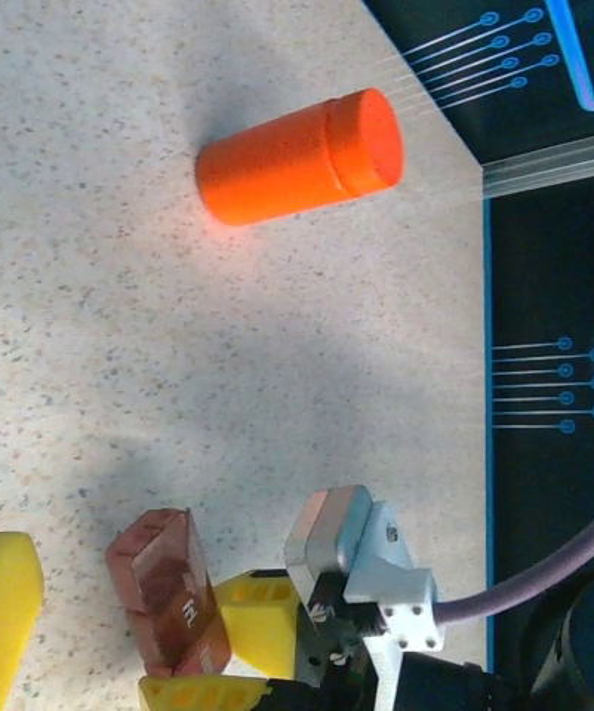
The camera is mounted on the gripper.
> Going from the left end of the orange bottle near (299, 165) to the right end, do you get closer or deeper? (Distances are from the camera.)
closer
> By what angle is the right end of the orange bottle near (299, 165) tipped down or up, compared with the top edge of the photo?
17° up
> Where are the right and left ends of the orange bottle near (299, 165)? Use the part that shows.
(399, 134) and (201, 196)
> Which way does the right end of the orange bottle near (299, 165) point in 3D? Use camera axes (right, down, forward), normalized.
x=0.82, y=-0.08, z=-0.56
